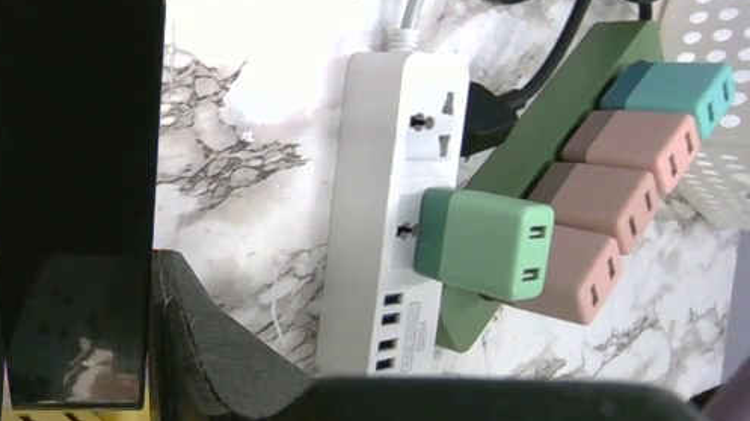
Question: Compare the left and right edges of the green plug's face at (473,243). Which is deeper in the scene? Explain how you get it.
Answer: Normal (right, down, forward): x=-0.60, y=0.01, z=-0.80
Result: the left edge

